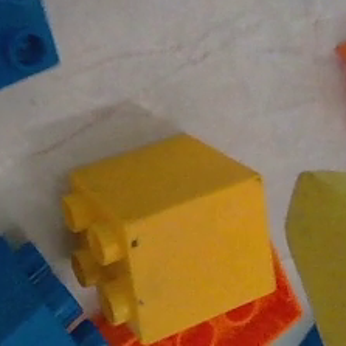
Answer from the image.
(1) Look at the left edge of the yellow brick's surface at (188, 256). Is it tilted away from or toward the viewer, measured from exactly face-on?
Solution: Toward the viewer
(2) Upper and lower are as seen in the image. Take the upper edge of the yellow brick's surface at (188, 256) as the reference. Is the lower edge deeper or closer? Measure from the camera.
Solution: Deeper
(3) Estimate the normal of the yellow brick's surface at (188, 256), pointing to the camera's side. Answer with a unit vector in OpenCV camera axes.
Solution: (0.53, 0.35, -0.77)
